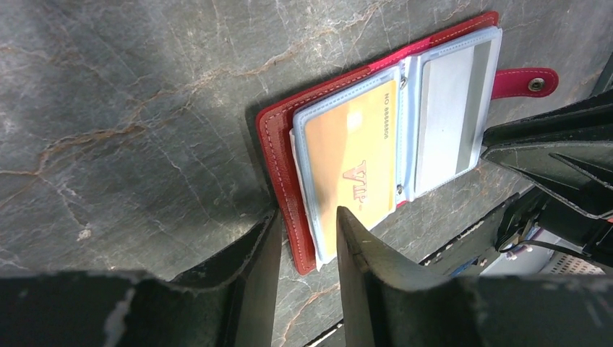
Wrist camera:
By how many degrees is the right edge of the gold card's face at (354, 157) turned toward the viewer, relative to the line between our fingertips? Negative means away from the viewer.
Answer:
-34
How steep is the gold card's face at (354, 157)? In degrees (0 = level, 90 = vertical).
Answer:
1 deg.
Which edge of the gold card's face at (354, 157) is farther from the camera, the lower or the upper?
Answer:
Lower.
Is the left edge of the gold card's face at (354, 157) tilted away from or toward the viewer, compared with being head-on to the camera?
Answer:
Toward.
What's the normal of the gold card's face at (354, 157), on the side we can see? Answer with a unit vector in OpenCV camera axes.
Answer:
[0.56, 0.42, -0.72]
